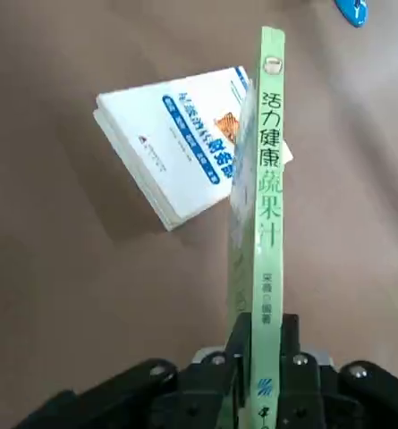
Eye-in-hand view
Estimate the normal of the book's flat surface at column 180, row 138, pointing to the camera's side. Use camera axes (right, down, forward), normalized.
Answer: x=0.40, y=-0.27, z=-0.87
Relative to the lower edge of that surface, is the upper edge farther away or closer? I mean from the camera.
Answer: Farther away.
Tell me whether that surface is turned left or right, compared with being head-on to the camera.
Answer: Right.
